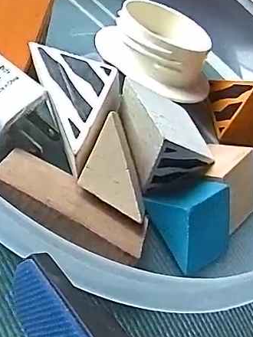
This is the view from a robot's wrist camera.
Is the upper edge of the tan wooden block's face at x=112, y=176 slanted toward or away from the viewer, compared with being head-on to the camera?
Toward.
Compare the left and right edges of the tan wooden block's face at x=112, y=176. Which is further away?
Left.
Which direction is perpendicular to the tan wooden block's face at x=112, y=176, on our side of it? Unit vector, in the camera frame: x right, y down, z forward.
x=-0.17, y=0.14, z=-0.98
